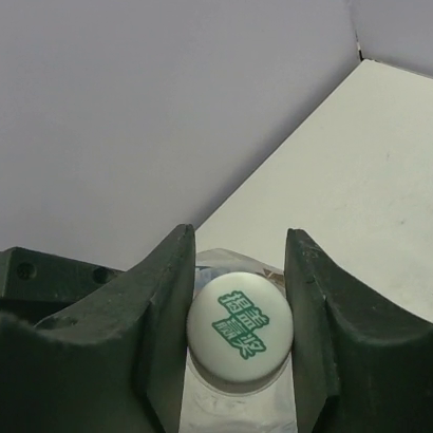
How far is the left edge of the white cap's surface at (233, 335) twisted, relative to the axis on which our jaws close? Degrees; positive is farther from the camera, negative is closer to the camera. 2
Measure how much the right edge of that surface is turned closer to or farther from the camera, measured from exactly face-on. 4 deg closer to the camera
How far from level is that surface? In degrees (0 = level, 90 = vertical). 19 deg
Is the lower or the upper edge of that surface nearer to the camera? the lower edge
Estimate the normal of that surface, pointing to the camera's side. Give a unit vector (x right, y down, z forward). [-0.09, -0.52, -0.85]
